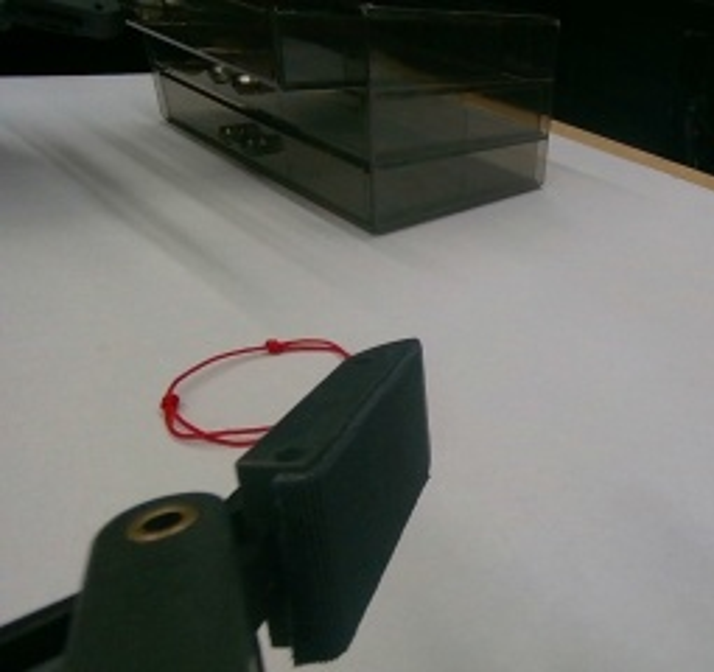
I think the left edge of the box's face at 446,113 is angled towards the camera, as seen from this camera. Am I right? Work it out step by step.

Normal (right, down, forward): (0.57, 0.43, -0.70)
Result: yes

